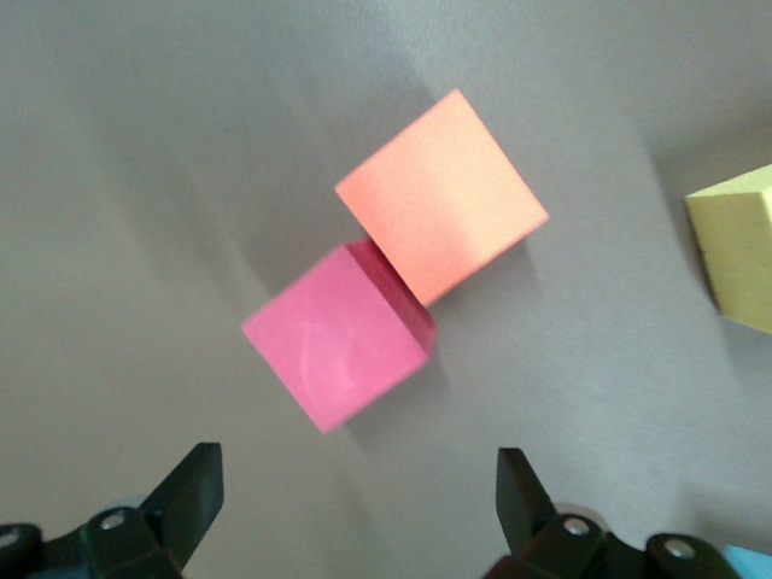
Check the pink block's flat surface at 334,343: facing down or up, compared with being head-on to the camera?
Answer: down
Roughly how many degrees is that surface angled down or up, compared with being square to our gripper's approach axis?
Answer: 4 degrees down
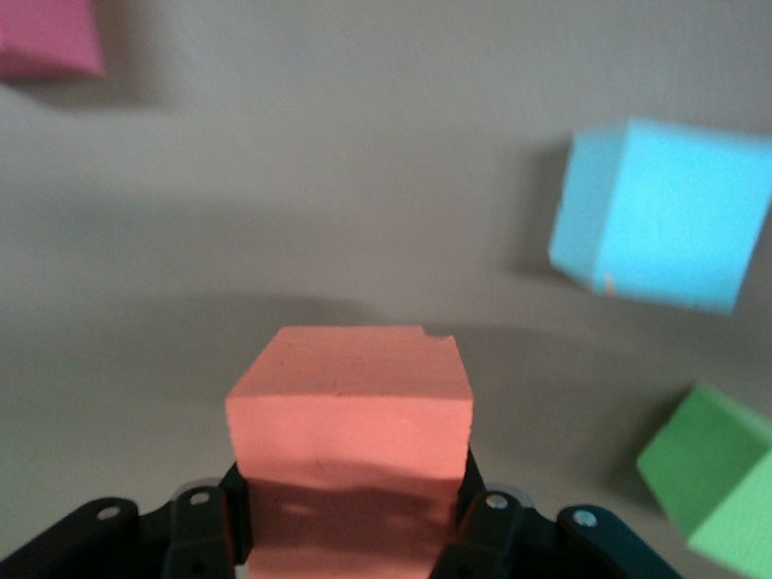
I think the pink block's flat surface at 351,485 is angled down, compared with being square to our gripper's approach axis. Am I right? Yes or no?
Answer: yes
